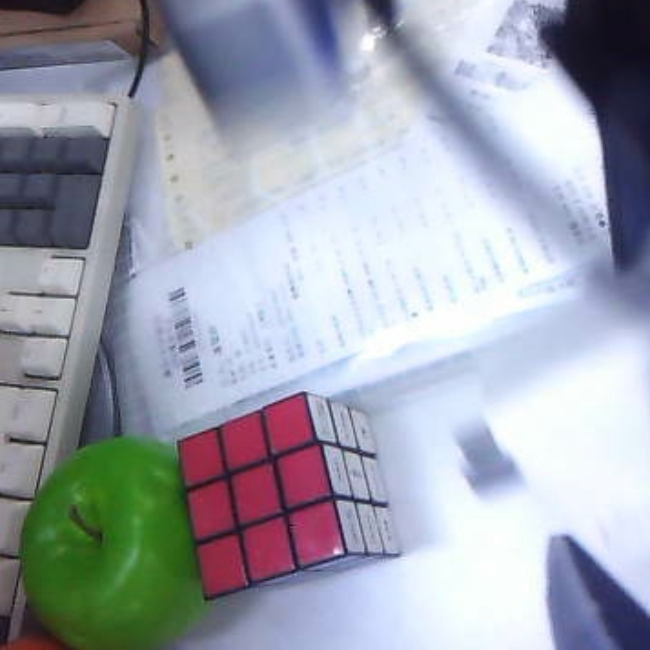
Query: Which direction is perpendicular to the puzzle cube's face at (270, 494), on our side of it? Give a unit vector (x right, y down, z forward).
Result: (-0.41, -0.22, -0.89)
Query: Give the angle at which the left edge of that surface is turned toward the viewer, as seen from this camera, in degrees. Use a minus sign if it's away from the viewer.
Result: -28
